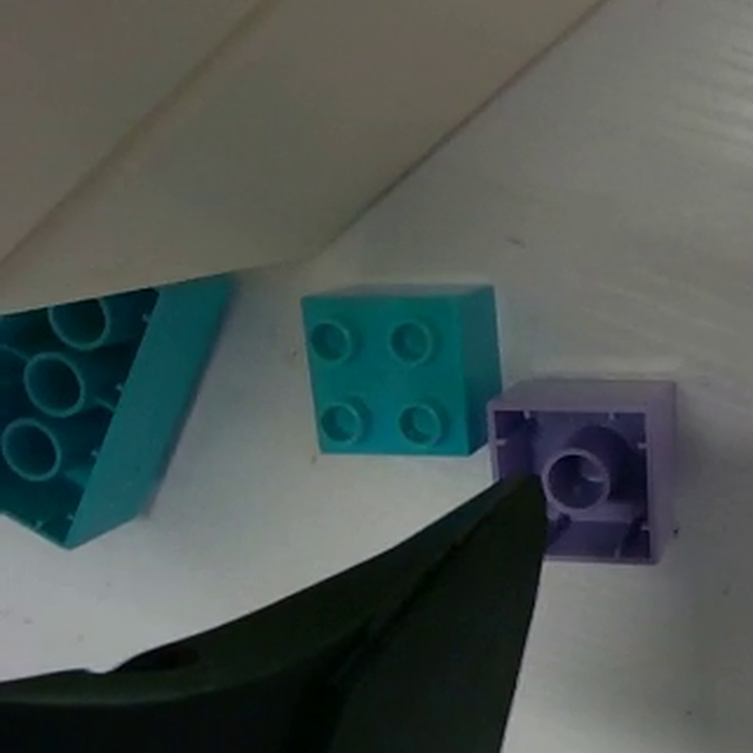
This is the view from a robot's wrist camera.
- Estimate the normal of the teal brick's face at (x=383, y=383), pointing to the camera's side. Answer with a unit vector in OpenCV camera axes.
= x=-0.44, y=0.21, z=-0.87
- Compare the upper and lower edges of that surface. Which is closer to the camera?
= Upper
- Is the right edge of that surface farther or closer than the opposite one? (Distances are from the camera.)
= Closer
